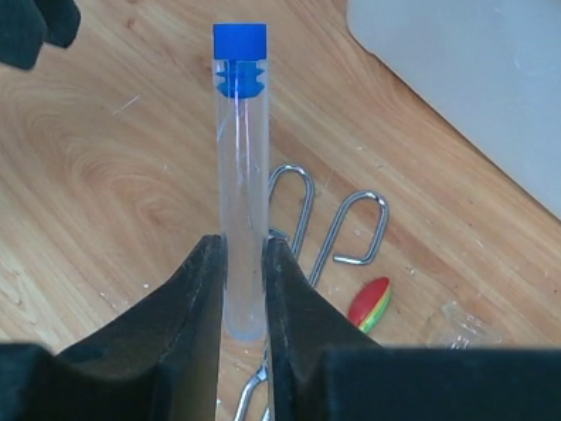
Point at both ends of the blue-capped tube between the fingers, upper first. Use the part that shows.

(240, 23) and (247, 341)

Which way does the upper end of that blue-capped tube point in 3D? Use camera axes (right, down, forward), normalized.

[0.00, -0.93, -0.37]

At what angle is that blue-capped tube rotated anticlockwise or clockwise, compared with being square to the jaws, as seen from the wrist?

1 deg anticlockwise.

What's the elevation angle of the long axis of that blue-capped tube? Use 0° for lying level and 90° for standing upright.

40 deg.

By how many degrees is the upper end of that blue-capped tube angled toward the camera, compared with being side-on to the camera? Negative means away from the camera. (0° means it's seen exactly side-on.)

21

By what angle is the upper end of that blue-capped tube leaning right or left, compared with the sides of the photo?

1 deg left.

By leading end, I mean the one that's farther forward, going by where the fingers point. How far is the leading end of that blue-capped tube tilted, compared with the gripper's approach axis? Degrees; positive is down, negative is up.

-59

